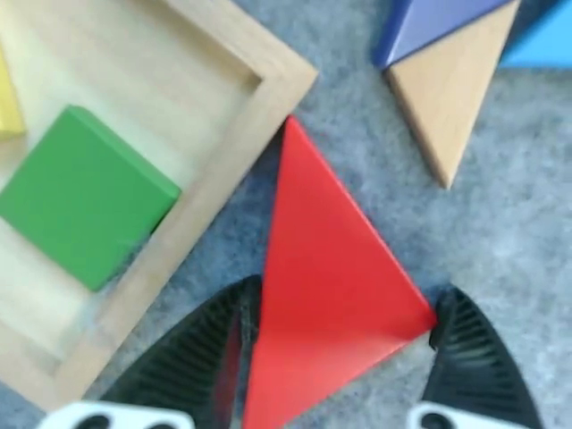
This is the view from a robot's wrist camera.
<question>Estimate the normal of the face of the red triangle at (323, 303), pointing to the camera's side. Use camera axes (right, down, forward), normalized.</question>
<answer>x=-0.12, y=0.20, z=-0.97</answer>
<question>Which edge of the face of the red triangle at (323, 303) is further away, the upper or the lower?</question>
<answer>the lower edge</answer>
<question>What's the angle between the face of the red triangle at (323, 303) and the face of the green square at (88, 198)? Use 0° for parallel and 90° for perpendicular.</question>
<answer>4°</answer>
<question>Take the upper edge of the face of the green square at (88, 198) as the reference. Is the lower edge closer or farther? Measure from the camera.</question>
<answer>farther</answer>
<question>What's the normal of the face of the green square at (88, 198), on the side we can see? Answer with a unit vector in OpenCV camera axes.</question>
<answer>x=-0.05, y=0.18, z=-0.98</answer>
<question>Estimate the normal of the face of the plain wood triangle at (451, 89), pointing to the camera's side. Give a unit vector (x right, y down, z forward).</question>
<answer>x=-0.07, y=0.16, z=-0.99</answer>
